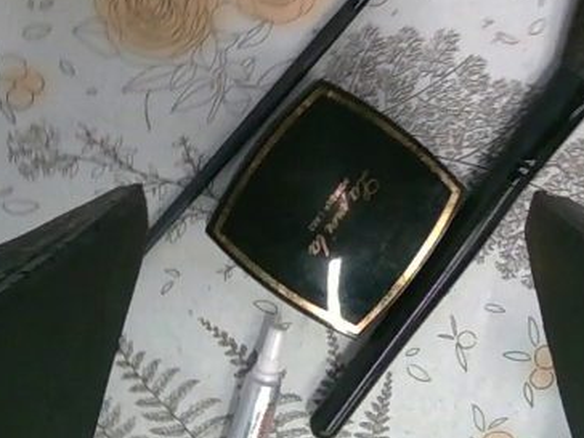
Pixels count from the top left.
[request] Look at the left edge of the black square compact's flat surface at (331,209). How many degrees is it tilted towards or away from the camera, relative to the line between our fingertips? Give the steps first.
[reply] Normal (right, down, forward): x=0.06, y=0.15, z=-0.99
Line between the fingertips: x=1.00, y=0.01, z=-0.07
Result: 7° towards
